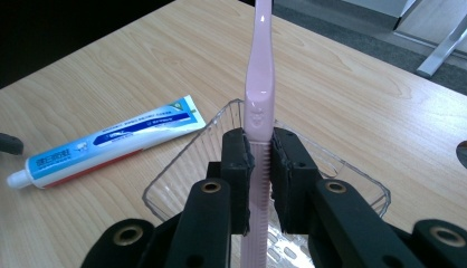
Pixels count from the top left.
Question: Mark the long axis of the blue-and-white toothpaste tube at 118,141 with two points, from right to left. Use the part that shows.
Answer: 199,109 and 9,185

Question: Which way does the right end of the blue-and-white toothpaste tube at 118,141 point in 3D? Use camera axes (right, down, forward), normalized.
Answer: (0.87, -0.39, 0.30)

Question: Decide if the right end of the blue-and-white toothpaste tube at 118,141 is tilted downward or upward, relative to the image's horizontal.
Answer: Up

